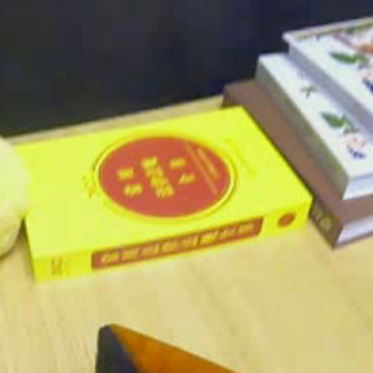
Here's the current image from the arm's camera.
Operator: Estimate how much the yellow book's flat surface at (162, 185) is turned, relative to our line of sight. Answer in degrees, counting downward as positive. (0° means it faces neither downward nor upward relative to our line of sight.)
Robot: -46
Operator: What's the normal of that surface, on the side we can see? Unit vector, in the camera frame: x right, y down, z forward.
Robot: (0.09, -0.72, -0.69)
